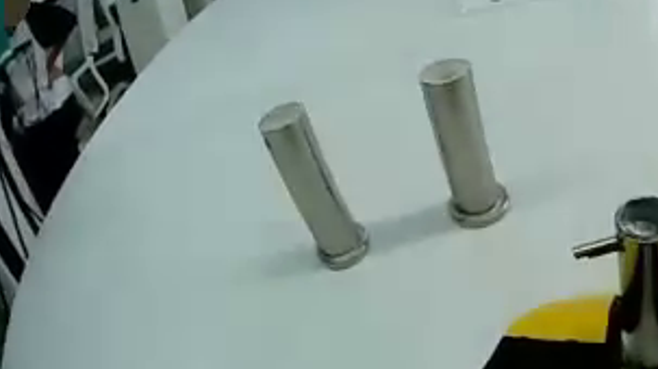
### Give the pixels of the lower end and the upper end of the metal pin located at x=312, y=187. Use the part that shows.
x=354, y=263 and x=276, y=107

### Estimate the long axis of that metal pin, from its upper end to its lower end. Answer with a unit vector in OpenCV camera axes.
[0.38, 0.75, 0.53]

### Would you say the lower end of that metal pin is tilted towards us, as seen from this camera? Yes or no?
No

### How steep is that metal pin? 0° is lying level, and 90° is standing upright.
89°

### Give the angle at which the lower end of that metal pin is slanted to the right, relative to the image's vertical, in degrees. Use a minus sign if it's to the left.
27

